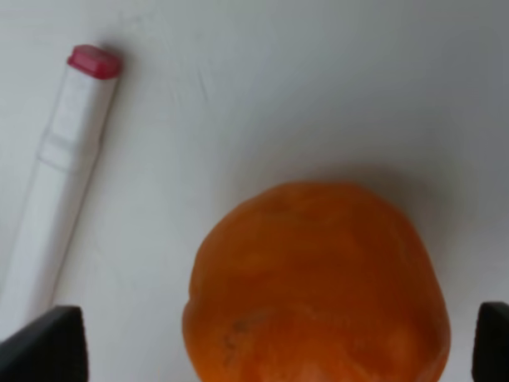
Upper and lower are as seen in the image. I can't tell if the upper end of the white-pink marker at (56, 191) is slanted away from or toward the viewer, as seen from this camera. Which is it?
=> Toward.
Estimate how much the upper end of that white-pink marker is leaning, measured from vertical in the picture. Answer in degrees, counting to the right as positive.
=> 17
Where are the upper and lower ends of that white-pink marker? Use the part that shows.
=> (99, 48) and (12, 341)
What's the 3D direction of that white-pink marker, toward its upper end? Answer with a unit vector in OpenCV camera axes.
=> (0.39, -0.85, -0.36)
